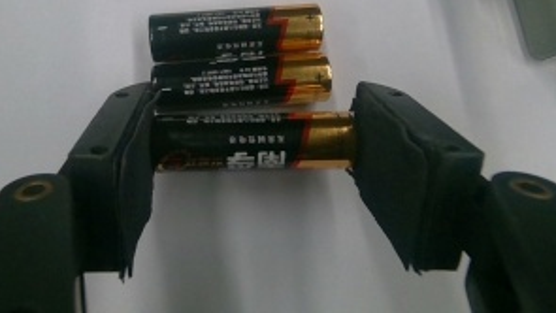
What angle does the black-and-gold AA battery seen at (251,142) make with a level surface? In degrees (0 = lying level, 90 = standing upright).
2°

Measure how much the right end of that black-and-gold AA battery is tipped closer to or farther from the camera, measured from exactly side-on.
5° farther from the camera

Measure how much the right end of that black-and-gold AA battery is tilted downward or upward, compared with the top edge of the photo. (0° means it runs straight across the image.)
1° upward

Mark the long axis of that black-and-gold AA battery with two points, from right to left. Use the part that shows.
(355,140) and (151,143)

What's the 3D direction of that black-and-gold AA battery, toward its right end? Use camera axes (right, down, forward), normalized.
(0.99, -0.03, 0.14)

